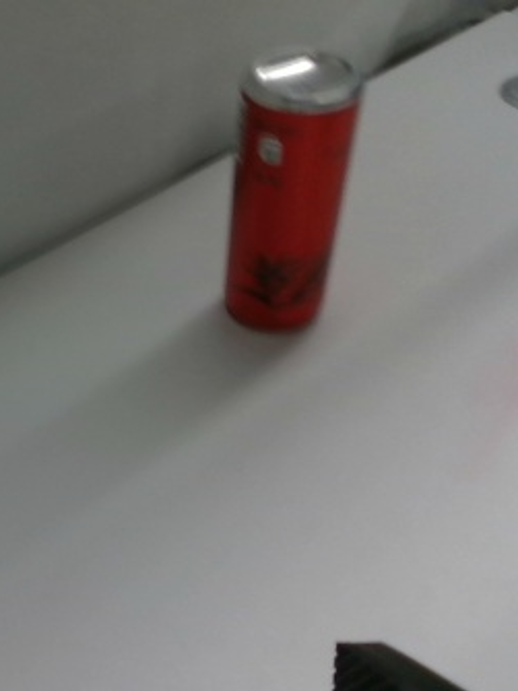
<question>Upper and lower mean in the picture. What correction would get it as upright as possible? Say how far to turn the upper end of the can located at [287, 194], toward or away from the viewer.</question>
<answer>turn it toward the viewer by 11 deg</answer>
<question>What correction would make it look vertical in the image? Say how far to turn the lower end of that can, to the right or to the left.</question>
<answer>turn it right by 7 deg</answer>
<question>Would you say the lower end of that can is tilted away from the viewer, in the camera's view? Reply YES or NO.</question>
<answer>YES</answer>
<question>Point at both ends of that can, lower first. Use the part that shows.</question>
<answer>[271, 330] and [304, 50]</answer>
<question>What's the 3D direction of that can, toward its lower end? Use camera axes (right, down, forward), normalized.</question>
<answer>(-0.08, 0.78, 0.62)</answer>
